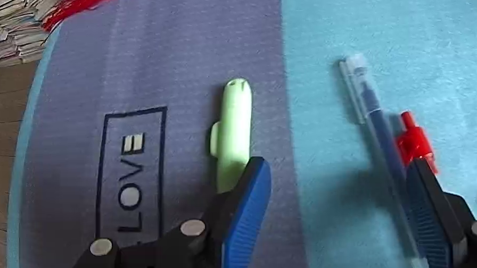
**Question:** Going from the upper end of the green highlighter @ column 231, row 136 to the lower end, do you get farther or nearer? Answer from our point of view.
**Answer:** Nearer

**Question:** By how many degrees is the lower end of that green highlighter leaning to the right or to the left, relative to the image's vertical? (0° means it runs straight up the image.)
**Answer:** 7 deg to the left

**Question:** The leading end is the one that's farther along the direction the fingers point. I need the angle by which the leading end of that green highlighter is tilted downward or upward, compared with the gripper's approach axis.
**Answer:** 46 deg upward

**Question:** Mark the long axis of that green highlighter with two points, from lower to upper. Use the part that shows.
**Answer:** column 225, row 194 and column 239, row 77

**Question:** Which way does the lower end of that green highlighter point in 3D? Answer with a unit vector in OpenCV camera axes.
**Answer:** [-0.11, 0.94, -0.31]

